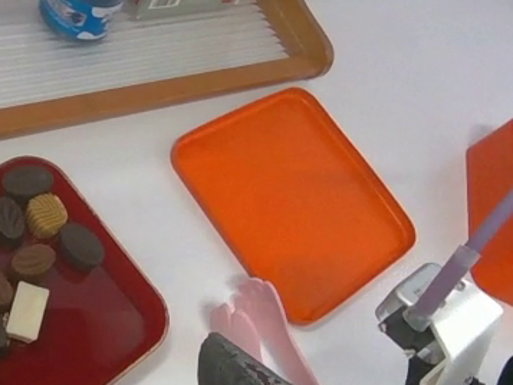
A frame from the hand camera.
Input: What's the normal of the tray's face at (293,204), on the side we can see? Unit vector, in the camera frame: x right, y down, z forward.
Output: (0.51, -0.47, -0.72)
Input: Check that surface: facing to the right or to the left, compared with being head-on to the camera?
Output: to the right
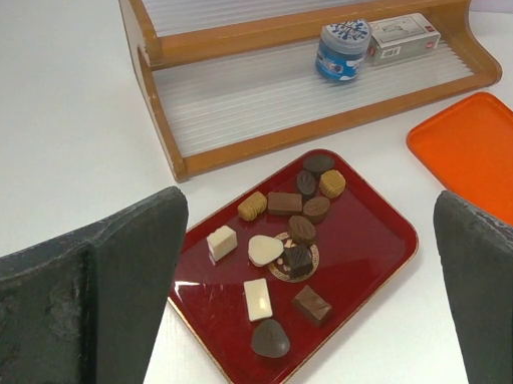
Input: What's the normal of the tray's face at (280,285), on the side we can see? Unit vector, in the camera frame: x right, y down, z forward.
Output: (0.06, -0.51, -0.86)
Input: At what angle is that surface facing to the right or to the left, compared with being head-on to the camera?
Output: 6 deg to the right
